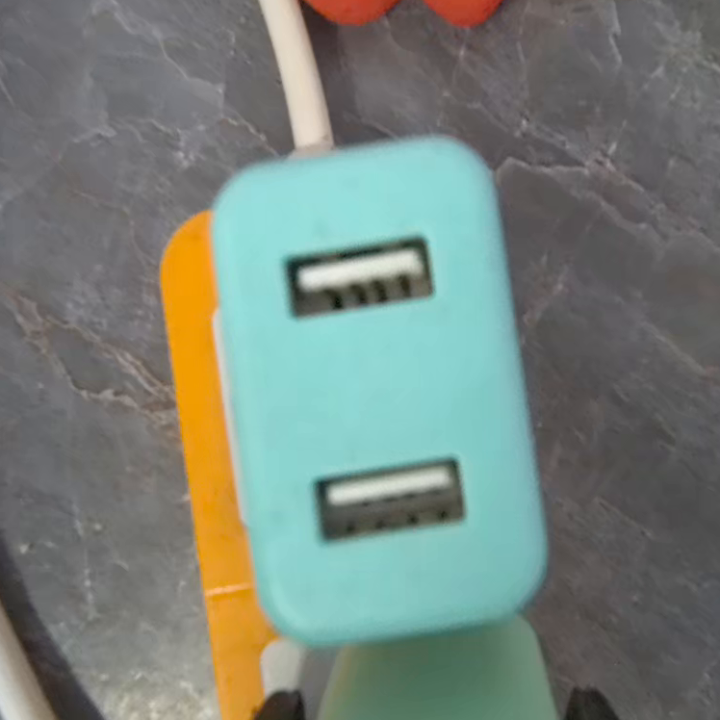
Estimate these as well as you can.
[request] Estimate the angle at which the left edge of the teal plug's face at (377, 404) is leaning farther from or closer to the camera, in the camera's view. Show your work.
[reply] Normal (right, down, forward): (-0.12, -0.03, -0.99)
Result: 6° farther from the camera.
